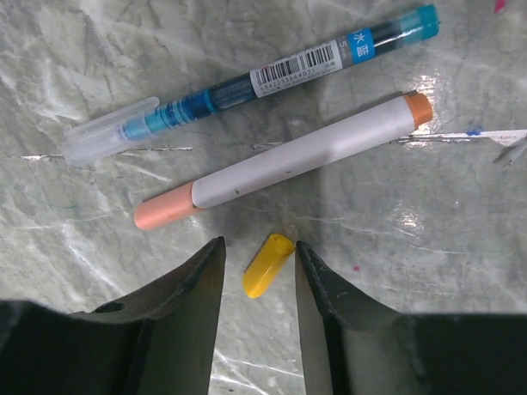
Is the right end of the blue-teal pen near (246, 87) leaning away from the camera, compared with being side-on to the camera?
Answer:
no
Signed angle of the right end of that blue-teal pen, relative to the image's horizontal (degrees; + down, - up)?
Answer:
-19
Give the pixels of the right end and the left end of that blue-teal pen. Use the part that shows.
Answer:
(438, 21) and (63, 153)
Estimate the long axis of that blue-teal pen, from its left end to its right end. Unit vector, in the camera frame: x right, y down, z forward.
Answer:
(0.93, -0.25, -0.26)
